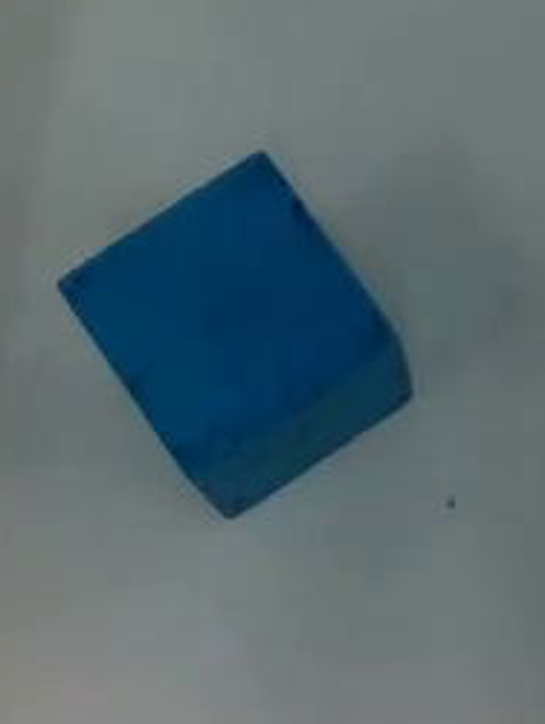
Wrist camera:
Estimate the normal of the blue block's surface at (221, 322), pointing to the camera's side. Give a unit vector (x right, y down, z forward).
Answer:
x=-0.14, y=-0.26, z=-0.96
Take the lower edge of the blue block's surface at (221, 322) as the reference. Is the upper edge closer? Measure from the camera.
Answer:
Nope.
